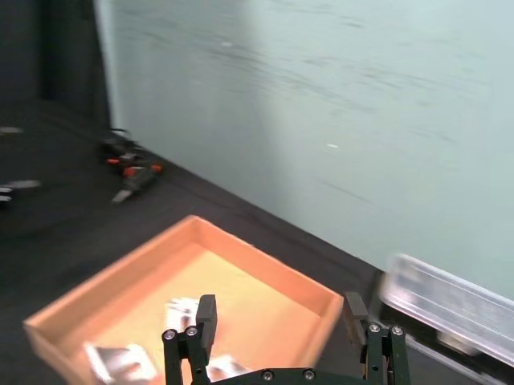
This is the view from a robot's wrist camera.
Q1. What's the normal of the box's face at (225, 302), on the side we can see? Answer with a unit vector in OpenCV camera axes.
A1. (0.19, -0.83, -0.52)

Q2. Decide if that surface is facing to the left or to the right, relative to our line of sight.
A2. right

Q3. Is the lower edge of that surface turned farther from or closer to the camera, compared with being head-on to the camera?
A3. closer

